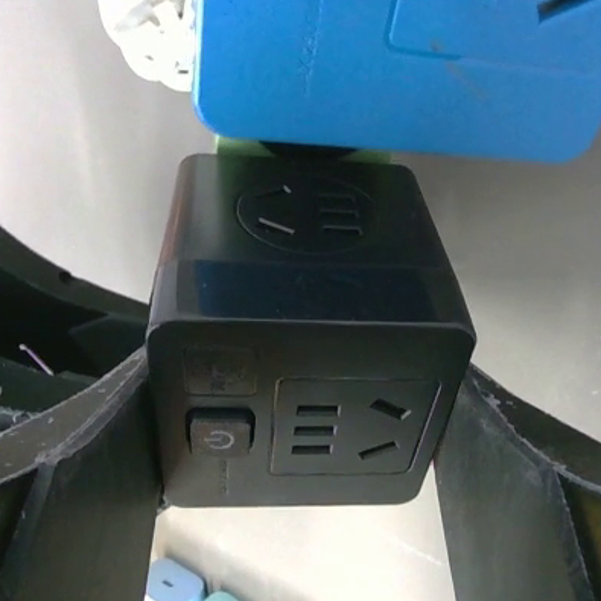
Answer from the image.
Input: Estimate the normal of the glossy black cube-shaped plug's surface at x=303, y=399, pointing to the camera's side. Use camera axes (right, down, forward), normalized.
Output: (0.05, 0.65, -0.76)
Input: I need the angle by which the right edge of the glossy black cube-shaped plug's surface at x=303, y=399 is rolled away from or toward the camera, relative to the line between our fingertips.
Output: 4 degrees away from the camera
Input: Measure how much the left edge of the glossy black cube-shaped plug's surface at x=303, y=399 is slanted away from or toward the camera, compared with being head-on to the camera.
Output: 5 degrees toward the camera
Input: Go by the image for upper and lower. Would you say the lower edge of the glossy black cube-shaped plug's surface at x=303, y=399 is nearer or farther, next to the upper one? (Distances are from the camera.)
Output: Farther
